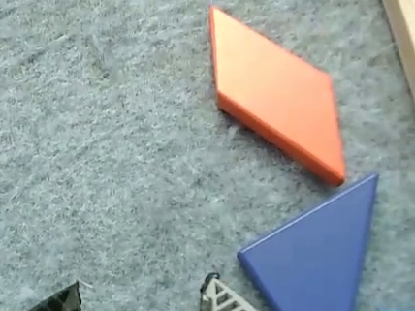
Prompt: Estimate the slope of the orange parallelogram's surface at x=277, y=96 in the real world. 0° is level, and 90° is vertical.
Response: 1°

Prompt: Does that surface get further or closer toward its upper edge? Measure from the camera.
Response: further

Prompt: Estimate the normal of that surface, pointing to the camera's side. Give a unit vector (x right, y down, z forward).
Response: [-0.01, -0.36, -0.93]

